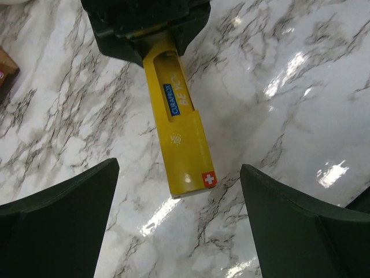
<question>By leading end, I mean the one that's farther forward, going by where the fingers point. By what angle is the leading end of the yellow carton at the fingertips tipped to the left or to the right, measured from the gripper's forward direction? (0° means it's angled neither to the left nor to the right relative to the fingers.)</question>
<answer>15 degrees to the left</answer>
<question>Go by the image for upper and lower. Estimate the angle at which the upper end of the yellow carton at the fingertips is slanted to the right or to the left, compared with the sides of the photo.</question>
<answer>15 degrees to the left</answer>
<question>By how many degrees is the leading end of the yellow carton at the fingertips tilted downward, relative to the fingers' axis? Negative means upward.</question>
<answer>-16</answer>
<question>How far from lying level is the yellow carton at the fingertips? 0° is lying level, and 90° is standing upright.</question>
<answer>13 degrees</answer>
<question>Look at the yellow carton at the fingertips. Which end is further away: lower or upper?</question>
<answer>the upper end</answer>
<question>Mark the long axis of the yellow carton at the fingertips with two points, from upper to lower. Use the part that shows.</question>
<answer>[153, 37] and [196, 193]</answer>
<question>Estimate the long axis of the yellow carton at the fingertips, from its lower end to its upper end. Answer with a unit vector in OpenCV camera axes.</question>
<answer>(-0.25, -0.88, 0.41)</answer>
